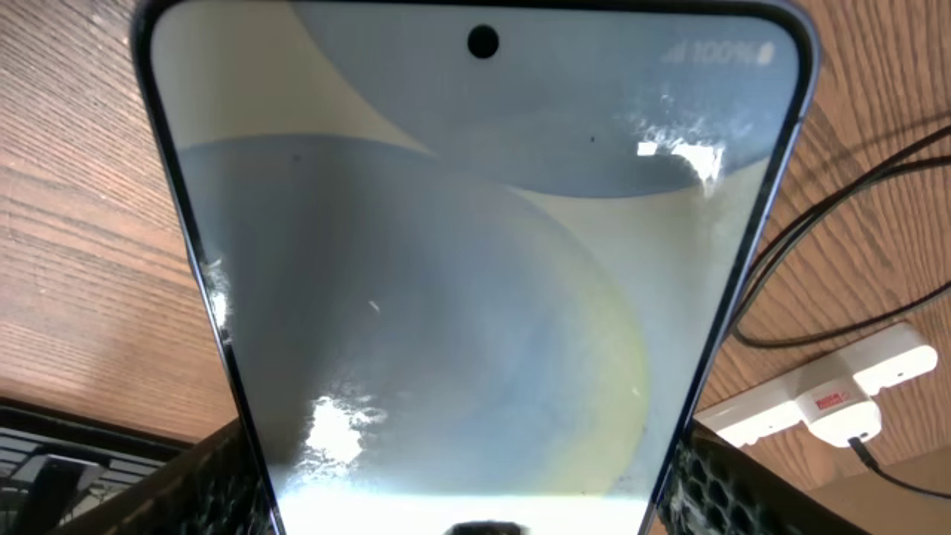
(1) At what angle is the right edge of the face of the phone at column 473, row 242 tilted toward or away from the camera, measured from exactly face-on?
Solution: away by 1 degree
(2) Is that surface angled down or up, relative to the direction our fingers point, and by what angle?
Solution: down by 2 degrees
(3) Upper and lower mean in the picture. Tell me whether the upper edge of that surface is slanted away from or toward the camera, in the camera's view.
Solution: toward
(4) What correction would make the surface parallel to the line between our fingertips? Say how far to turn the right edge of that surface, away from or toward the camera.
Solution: turn it toward the camera by 2 degrees
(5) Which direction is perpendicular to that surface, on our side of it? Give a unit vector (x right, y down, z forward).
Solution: (0.02, 0.47, -0.88)
